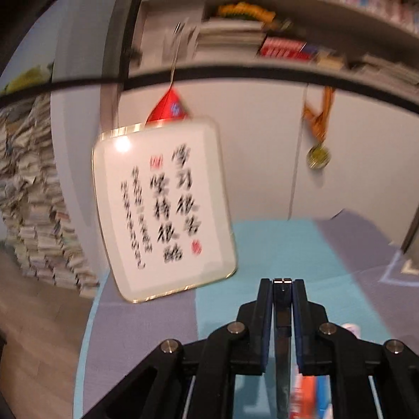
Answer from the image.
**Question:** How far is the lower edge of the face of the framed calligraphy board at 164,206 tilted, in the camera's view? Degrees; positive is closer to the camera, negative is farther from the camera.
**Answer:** 0

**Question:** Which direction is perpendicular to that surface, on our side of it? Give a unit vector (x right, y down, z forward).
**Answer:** (0.19, 0.02, -0.98)

